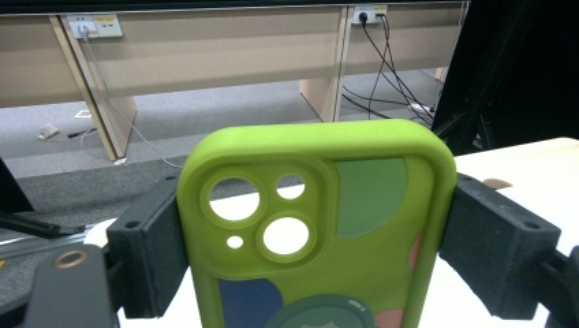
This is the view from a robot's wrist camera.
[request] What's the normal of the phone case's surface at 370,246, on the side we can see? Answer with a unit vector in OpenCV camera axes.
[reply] [0.09, 0.34, -0.94]
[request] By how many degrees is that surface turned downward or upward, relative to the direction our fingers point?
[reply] 3 degrees downward
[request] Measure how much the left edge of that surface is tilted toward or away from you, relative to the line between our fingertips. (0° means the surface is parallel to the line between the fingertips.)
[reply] 5 degrees toward me
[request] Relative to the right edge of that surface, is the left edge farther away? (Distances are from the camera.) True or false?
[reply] False
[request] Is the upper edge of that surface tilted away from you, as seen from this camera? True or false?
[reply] False
